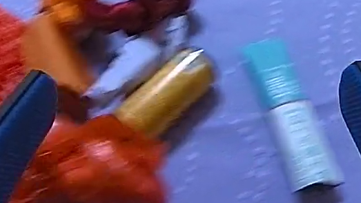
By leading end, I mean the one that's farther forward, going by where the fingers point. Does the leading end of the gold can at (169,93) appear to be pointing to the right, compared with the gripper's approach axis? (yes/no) yes
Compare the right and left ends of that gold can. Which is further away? right
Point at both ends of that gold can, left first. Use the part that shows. (130,131) and (207,55)
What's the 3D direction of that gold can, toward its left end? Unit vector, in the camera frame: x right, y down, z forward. (-0.67, 0.70, -0.24)
